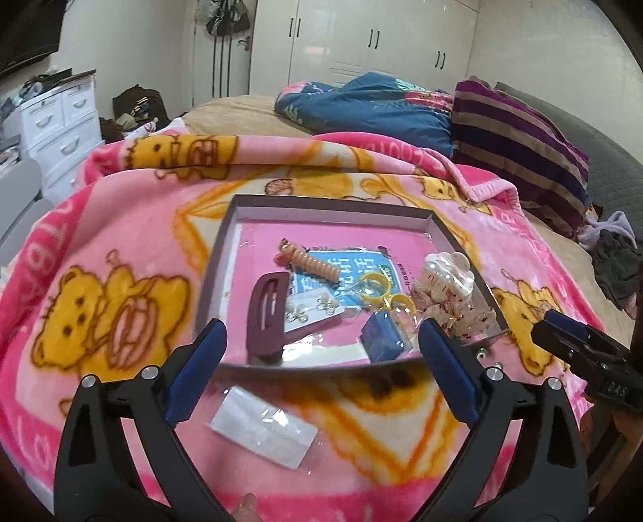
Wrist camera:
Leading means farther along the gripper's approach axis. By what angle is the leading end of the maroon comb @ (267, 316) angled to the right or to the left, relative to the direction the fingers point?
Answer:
3 deg left
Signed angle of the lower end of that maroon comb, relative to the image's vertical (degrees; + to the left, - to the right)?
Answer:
7
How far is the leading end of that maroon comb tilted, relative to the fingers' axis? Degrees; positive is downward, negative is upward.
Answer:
-23
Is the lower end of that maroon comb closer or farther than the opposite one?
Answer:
closer
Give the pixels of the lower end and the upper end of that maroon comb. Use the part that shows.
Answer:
(262, 362) and (273, 269)
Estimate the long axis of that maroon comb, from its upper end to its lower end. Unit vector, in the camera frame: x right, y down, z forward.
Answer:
x=0.05, y=0.63, z=-0.77
